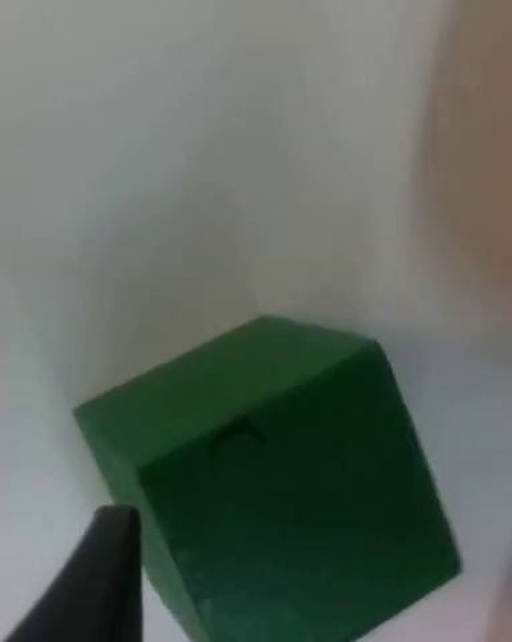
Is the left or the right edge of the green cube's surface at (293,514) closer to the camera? the left edge
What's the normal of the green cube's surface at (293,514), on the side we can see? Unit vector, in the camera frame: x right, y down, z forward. (0.40, 0.06, -0.92)
